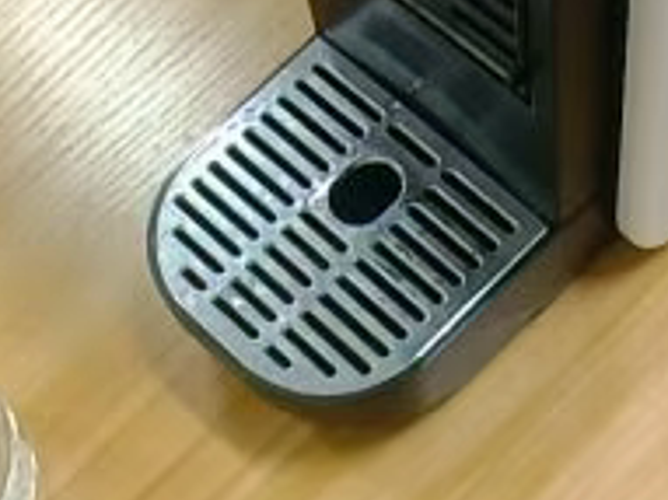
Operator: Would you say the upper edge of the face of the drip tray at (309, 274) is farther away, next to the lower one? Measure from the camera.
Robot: Yes.
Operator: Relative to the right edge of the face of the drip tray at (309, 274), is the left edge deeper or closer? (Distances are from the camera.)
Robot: Deeper.
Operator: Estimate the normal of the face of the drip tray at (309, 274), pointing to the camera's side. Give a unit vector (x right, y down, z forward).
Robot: x=-0.19, y=-0.61, z=-0.77
